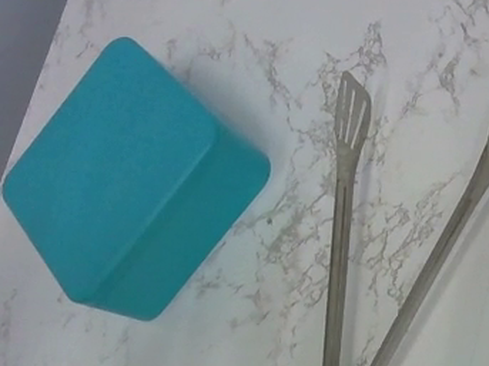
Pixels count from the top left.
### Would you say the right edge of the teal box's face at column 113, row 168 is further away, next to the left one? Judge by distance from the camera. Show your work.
Normal (right, down, forward): [-0.61, -0.41, -0.67]
Result: No

